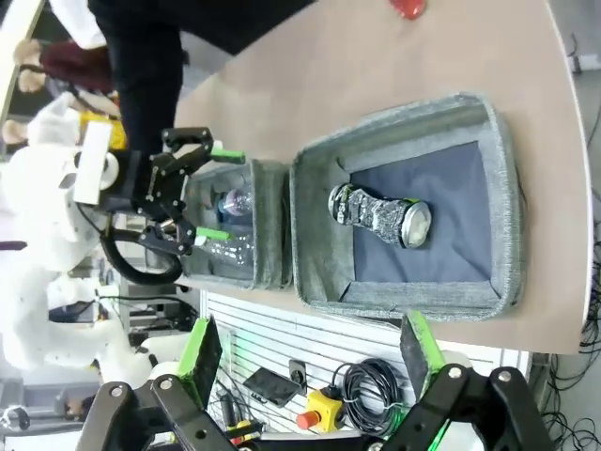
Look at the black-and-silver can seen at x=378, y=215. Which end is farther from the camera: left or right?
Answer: Left
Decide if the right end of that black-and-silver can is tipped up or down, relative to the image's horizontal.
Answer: Down
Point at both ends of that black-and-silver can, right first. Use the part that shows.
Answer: x=428, y=232 and x=328, y=198
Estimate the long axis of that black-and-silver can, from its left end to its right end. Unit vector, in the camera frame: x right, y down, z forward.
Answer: [0.66, 0.28, -0.70]
